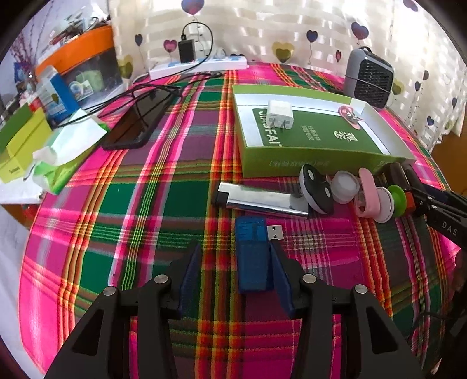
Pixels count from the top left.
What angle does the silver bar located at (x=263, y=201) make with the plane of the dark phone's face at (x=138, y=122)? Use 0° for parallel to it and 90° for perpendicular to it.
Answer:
2°.
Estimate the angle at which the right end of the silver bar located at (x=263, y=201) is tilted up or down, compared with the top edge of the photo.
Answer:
11° down.
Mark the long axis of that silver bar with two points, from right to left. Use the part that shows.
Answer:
(x=309, y=210) and (x=217, y=192)
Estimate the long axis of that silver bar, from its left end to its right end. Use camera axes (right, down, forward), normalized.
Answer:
x=0.98, y=0.19, z=-0.08
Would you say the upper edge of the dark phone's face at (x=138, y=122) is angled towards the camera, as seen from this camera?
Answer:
No.
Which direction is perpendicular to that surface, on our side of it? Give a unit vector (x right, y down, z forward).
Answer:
x=0.00, y=-0.58, z=-0.82
